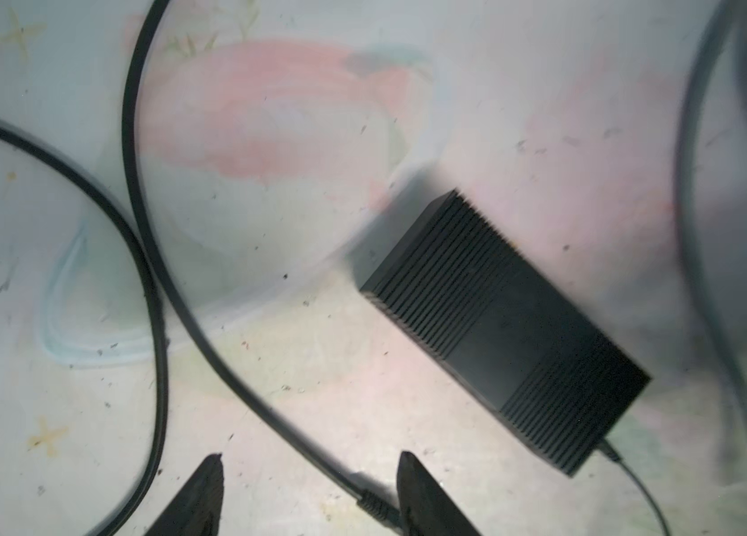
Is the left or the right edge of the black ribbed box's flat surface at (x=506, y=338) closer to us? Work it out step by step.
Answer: Normal (right, down, forward): [0.26, -0.04, -0.97]
Result: left
